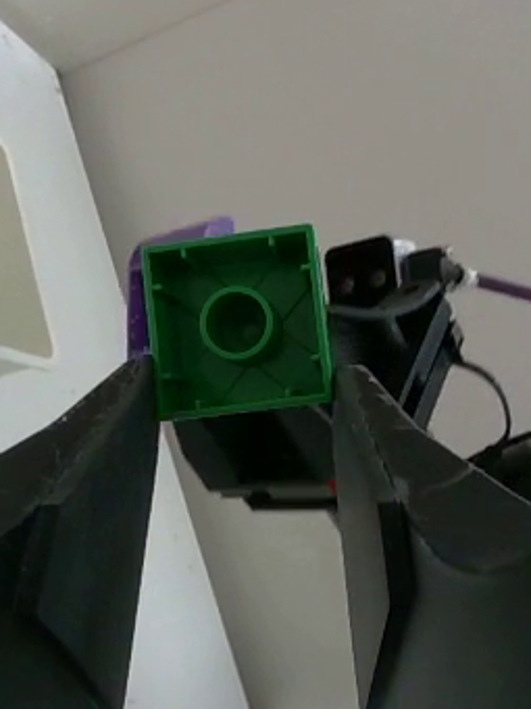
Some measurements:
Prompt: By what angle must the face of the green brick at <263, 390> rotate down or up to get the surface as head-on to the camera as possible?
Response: Turn it 2° up

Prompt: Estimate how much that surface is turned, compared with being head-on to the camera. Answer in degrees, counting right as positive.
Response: -10

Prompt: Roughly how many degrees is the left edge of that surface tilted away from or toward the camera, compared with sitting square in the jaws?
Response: 8° away from the camera

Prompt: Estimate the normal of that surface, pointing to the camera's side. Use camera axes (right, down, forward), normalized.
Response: x=-0.17, y=0.00, z=-0.98

